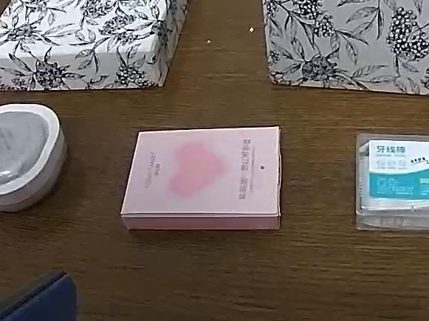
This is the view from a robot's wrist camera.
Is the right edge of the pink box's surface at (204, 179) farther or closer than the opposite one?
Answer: closer
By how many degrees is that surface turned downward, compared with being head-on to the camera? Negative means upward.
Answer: -36
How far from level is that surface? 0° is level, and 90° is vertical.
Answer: 1°
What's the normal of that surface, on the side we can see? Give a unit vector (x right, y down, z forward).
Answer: (-0.15, -0.61, -0.78)
